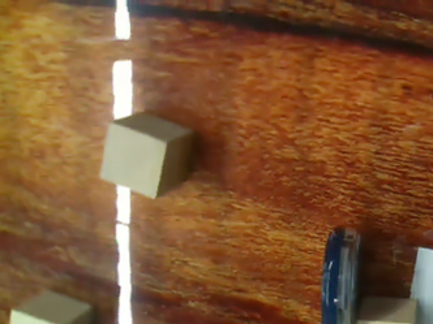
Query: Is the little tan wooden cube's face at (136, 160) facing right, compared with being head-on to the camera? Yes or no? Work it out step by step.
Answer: Normal (right, down, forward): [-0.40, 0.20, -0.89]
Result: No
